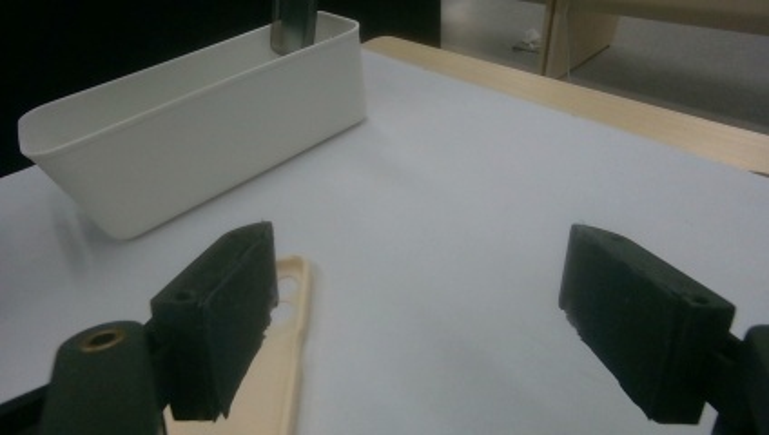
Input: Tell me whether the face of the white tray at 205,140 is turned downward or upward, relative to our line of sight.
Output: Down.
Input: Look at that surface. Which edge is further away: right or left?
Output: Right.
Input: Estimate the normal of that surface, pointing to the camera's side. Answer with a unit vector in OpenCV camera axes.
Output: (0.61, 0.51, -0.61)
